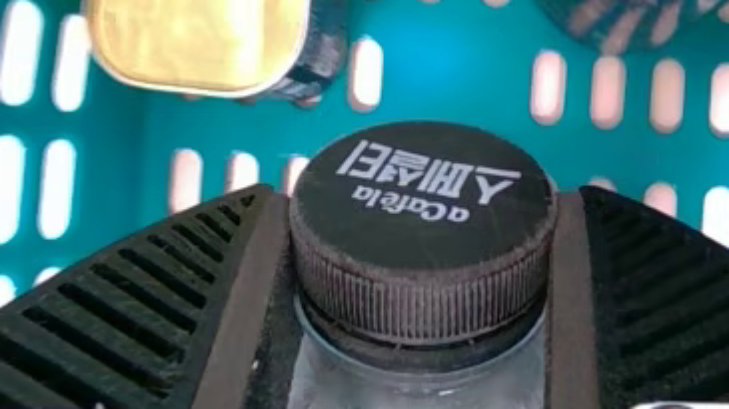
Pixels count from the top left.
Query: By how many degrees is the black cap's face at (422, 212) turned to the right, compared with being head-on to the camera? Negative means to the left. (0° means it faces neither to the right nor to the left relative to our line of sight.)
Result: -2
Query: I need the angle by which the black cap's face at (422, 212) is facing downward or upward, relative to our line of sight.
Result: 52° upward.
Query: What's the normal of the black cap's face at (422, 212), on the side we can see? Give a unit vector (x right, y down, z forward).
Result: (-0.06, -0.79, -0.61)
